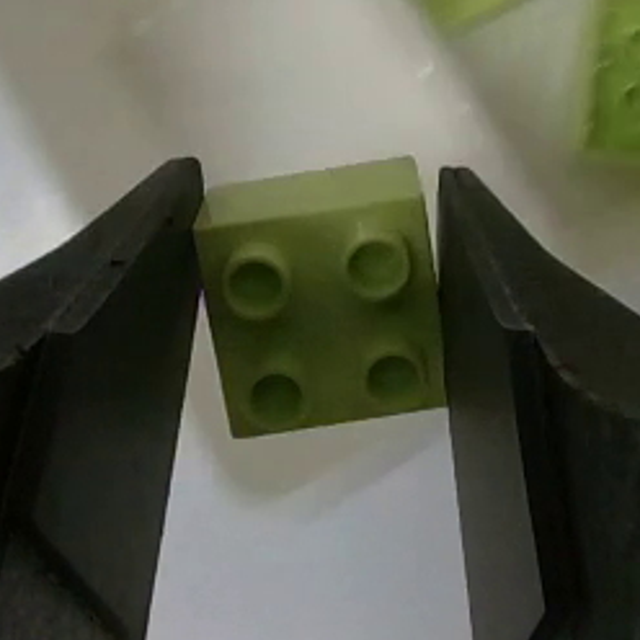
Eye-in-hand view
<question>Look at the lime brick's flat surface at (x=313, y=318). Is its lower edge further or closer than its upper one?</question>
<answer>Further</answer>
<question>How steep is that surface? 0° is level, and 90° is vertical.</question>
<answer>17 degrees</answer>
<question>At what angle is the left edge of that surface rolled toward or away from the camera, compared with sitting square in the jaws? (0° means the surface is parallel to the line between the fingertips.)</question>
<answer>2 degrees toward the camera</answer>
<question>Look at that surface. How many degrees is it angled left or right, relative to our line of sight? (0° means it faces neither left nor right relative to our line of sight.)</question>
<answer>1 degree left</answer>
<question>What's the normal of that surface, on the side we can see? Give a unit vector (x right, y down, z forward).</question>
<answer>x=-0.01, y=0.38, z=-0.92</answer>
